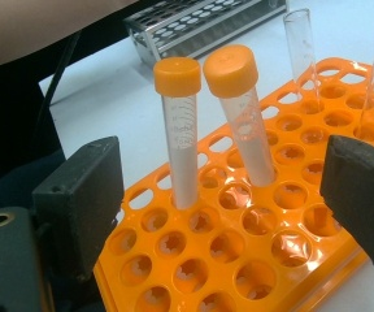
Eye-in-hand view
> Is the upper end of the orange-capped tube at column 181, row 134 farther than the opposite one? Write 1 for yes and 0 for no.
0
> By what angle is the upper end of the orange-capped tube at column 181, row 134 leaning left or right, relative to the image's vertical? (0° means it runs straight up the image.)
3 deg left
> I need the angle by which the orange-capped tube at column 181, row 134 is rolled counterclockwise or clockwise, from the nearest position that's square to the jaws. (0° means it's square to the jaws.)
0 deg
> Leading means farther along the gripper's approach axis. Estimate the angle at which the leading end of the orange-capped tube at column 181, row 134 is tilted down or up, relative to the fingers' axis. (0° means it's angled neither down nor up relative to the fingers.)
68 deg down
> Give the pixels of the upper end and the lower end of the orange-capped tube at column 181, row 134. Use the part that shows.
column 177, row 57 and column 185, row 208
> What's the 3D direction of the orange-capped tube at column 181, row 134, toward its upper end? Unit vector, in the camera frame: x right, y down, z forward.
x=-0.03, y=-0.77, z=-0.64
